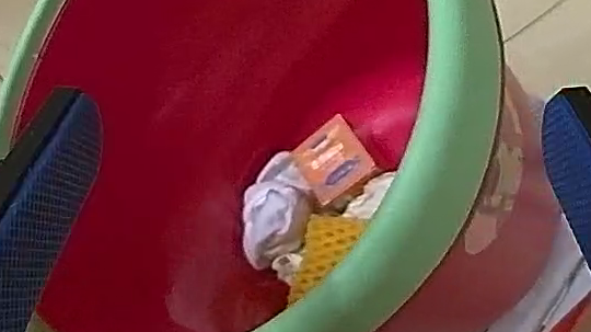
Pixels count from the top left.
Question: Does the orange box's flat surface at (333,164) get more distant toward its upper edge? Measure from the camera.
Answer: Yes

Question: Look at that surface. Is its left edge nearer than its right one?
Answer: No

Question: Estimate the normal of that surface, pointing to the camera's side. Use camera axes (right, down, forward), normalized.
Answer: (-0.47, -0.27, -0.84)

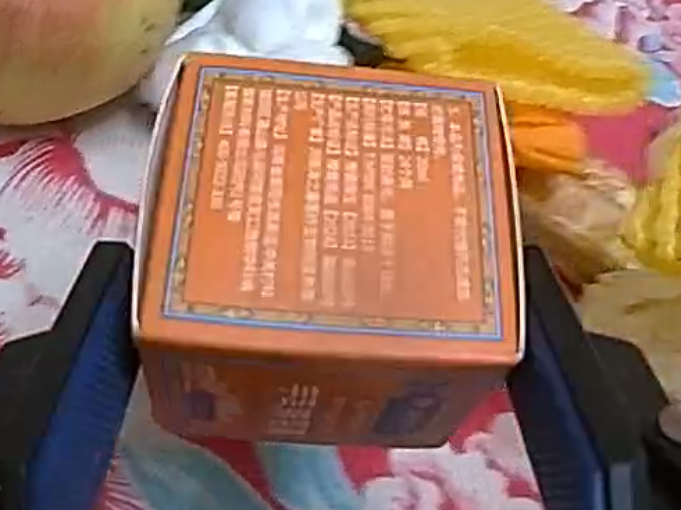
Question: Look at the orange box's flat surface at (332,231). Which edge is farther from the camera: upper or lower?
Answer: Upper

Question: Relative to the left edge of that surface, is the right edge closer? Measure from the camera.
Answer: No

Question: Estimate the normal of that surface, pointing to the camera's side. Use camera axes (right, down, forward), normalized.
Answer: (0.15, -0.41, -0.90)

